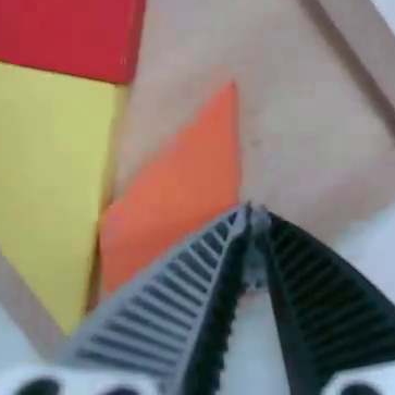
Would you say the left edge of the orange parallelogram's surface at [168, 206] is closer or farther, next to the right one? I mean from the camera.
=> Farther
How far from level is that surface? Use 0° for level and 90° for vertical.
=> 9°
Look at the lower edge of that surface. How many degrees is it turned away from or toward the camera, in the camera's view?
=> 6° away
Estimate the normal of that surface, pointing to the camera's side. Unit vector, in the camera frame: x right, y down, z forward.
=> (-0.20, 0.09, -0.98)
